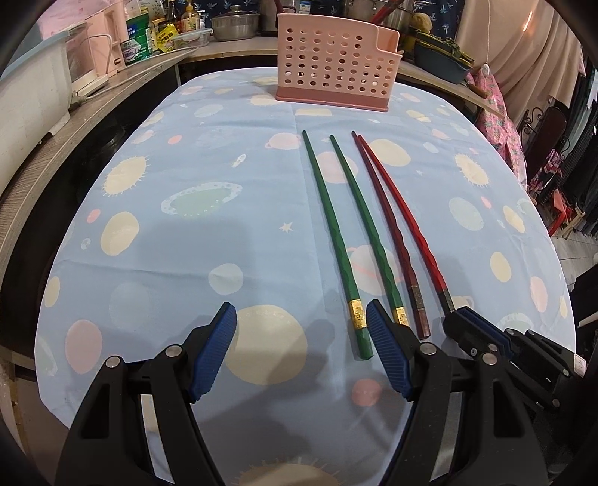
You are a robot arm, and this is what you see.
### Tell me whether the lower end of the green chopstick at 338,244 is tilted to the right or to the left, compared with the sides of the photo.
Right

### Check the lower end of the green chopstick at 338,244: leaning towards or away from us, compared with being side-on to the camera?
Towards

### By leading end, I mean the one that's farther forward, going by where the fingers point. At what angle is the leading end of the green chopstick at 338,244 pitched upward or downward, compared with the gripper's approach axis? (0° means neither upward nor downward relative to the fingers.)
43 deg up

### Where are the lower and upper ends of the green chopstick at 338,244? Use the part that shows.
367,359 and 303,131

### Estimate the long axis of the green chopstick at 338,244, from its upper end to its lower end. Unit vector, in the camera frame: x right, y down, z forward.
x=0.15, y=0.84, z=-0.52

